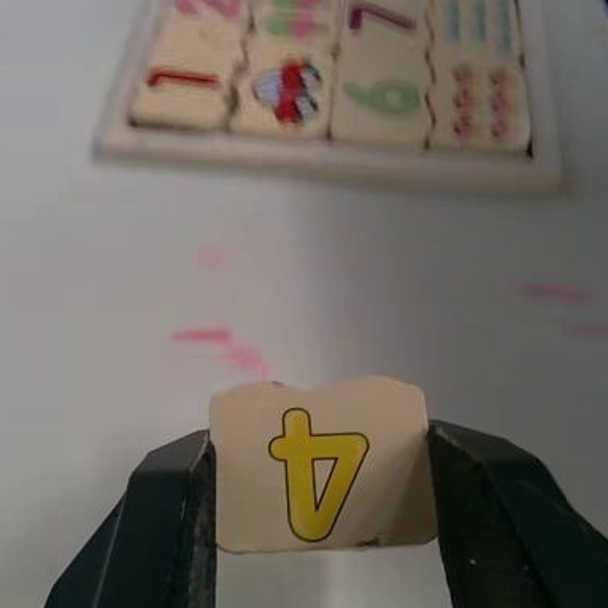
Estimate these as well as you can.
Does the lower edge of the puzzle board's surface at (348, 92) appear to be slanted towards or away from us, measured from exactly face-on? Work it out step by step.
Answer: Normal (right, down, forward): [0.08, -0.53, -0.84]
Result: Towards
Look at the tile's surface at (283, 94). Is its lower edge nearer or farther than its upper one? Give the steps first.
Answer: Normal (right, down, forward): [0.07, -0.54, -0.84]
Result: Nearer
